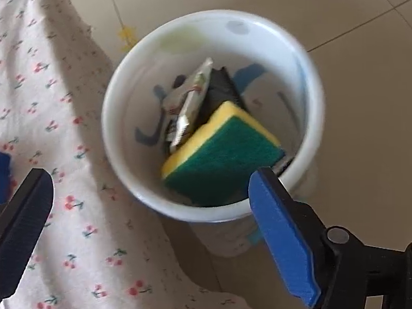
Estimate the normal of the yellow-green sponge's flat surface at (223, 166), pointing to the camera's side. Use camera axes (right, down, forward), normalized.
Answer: x=0.08, y=0.57, z=-0.82
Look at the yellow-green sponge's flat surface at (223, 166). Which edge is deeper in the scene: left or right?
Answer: the right edge
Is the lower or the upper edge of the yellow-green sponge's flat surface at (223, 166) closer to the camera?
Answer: the upper edge
